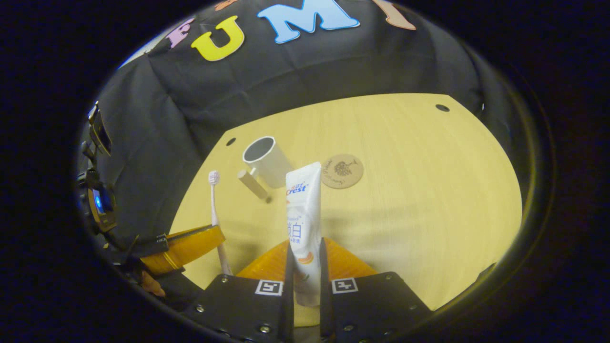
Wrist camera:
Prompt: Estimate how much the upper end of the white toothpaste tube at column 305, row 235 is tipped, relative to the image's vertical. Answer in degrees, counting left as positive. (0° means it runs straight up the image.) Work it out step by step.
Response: Ends: upper column 302, row 162; lower column 309, row 306
Result: 3

